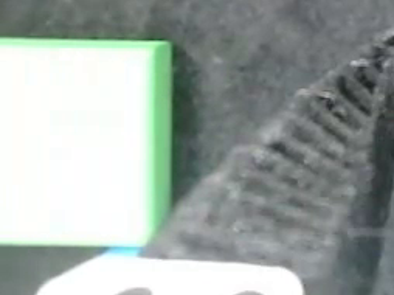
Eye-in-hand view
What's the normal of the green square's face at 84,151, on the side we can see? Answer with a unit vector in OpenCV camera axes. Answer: x=-0.29, y=0.25, z=-0.92
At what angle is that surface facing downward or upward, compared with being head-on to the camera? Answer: 15 degrees down
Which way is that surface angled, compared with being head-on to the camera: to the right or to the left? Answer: left
